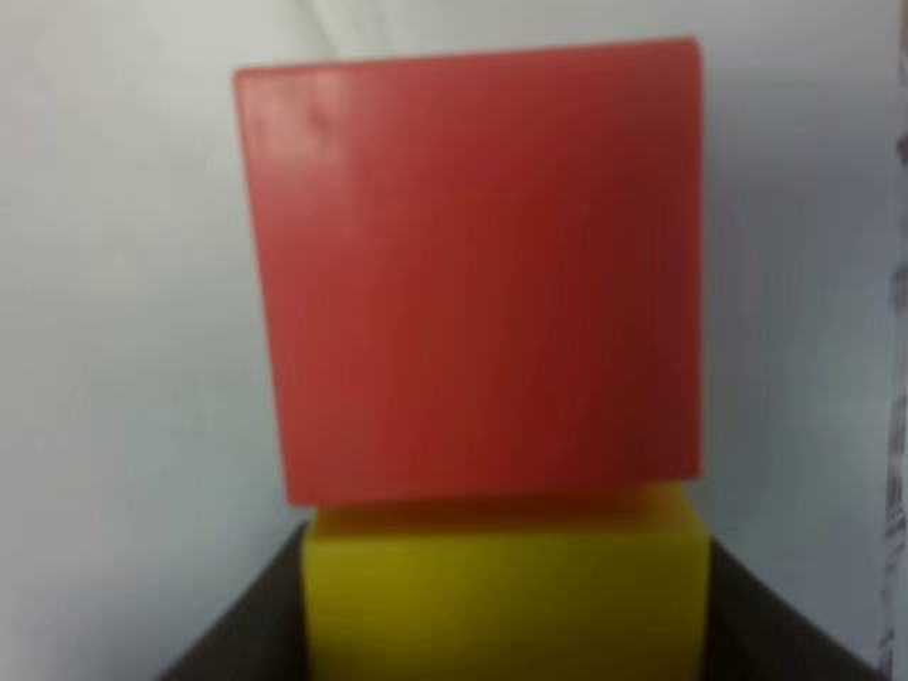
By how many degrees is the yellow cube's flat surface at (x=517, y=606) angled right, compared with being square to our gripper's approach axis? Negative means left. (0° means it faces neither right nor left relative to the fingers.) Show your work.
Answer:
Normal (right, down, forward): (-0.02, 0.26, -0.97)
Fingers: (-0.03, -0.38, 0.92)
Result: -3
